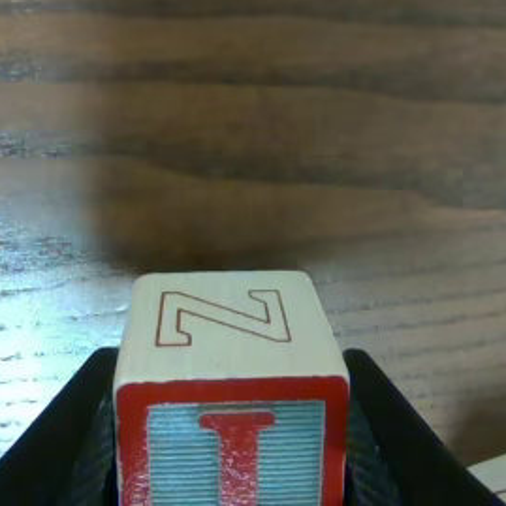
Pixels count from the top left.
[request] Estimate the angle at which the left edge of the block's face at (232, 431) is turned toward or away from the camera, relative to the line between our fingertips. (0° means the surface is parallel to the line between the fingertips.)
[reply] 3 deg toward
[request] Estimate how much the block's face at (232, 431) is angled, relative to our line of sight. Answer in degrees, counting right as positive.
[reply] 4
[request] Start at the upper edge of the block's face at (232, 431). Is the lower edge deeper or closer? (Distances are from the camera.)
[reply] Deeper
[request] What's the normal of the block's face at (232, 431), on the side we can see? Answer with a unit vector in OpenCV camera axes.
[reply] (0.09, 0.36, -0.93)
